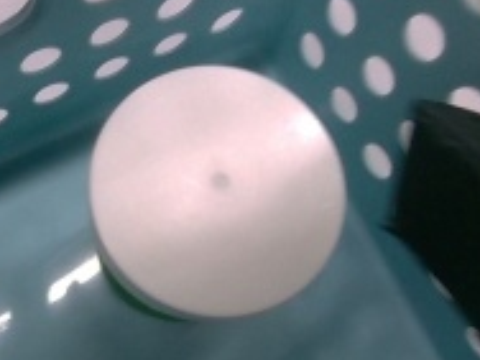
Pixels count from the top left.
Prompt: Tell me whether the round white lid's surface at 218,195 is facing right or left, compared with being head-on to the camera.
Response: Right.

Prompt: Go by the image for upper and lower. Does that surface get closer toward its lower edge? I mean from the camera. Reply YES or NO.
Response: YES

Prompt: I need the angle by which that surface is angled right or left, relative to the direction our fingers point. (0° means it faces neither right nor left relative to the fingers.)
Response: 2 degrees right.

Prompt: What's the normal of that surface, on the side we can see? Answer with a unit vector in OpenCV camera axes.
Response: [0.18, -0.26, -0.95]

